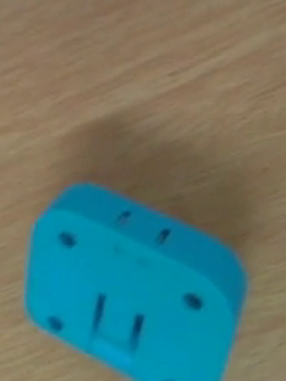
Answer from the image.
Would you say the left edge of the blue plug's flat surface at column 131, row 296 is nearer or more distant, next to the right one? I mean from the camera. More distant.
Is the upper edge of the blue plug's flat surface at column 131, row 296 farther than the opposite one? No.
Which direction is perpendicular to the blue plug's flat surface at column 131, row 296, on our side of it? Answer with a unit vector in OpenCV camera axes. [-0.40, 0.51, -0.76]
